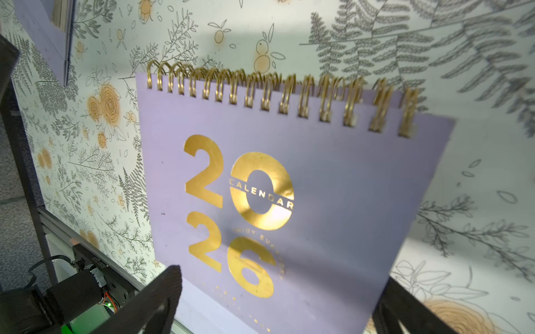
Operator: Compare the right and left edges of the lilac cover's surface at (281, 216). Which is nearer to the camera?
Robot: right
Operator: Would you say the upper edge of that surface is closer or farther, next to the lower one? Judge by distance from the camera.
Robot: closer
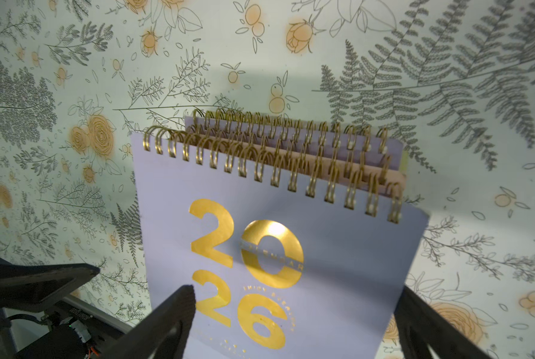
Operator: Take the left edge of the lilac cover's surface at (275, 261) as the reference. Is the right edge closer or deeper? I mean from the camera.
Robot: closer
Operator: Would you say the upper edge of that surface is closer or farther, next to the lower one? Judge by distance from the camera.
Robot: closer
